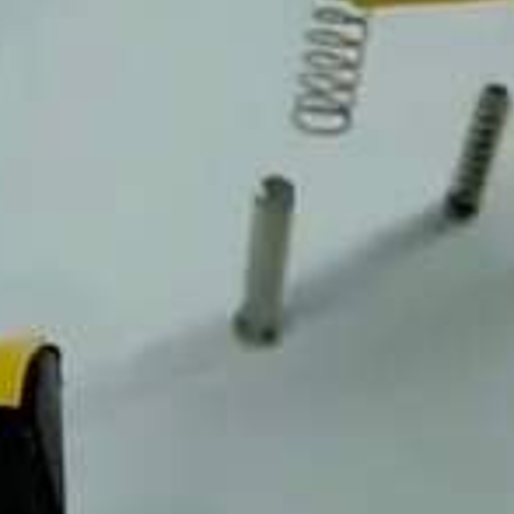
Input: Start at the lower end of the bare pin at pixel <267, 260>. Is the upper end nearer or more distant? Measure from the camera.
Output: Nearer
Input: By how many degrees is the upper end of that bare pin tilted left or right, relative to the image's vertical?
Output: 6 degrees right
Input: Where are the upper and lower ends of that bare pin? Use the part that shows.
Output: <277, 175> and <258, 345>
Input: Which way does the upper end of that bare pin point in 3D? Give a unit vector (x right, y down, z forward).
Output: (0.09, -0.74, -0.66)
